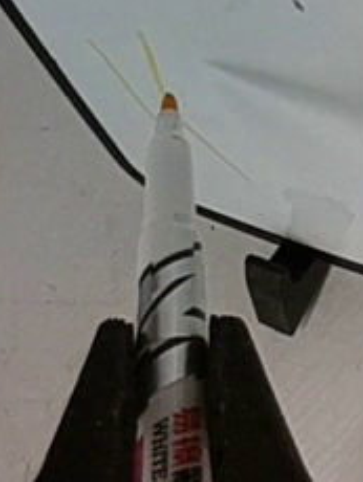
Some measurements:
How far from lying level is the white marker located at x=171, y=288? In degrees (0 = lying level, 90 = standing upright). 26°
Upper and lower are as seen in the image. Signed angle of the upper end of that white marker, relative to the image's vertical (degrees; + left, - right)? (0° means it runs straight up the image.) 0
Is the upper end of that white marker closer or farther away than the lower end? farther away
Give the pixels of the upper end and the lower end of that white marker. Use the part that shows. x=171, y=95 and x=171, y=481
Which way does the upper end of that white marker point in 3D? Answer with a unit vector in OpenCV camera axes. [-0.01, -0.73, 0.69]
